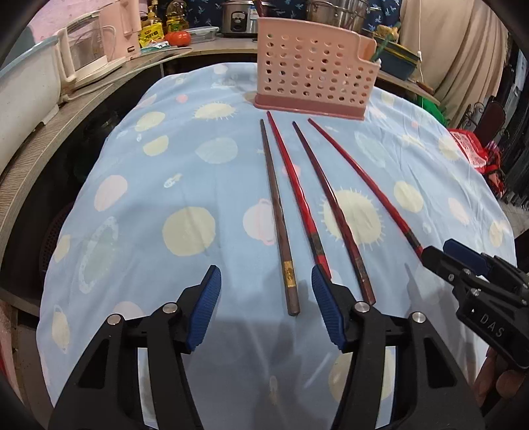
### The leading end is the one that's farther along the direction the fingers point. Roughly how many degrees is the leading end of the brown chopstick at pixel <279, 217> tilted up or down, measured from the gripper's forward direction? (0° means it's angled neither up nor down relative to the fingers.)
41° up.

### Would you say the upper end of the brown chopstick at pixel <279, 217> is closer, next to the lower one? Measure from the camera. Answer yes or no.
No.

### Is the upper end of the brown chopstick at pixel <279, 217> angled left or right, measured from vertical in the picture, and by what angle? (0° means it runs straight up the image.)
10° left.

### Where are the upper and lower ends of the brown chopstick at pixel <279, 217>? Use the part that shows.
<261, 119> and <295, 315>

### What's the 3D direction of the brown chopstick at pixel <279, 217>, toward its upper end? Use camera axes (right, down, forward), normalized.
x=-0.11, y=-0.83, z=0.55

